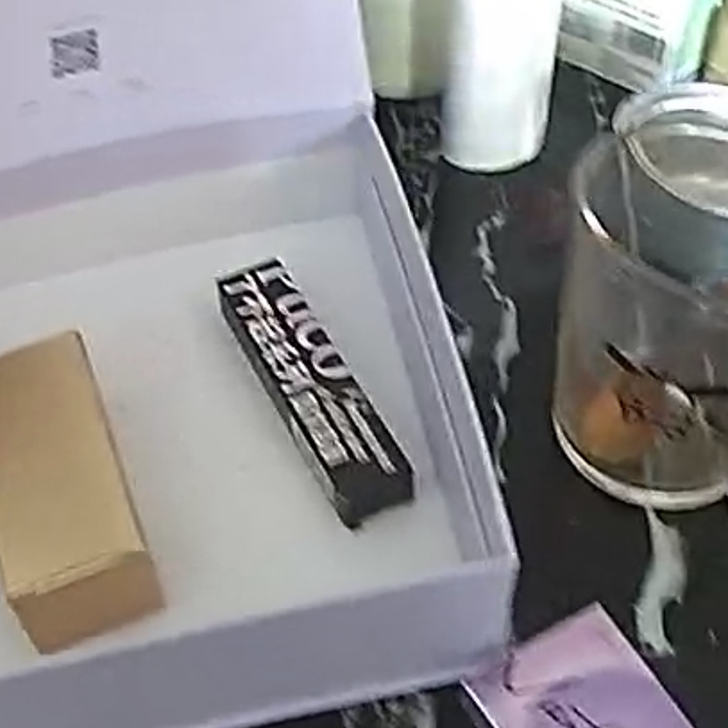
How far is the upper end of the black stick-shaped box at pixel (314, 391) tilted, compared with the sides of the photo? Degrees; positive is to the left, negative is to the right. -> 31
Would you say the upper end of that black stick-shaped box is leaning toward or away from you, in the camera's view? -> Away from me.
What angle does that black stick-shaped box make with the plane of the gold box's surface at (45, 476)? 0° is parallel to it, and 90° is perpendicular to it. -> 1 degree.
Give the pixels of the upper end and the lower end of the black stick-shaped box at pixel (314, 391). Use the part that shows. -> (239, 266) and (389, 517)
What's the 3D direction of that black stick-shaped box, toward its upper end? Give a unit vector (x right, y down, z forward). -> [-0.42, -0.66, 0.63]
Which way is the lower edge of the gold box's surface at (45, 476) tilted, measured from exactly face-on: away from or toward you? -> Toward me.
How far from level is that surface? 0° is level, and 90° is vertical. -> 2 degrees.
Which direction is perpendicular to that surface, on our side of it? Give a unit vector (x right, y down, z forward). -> [0.00, -0.68, -0.73]
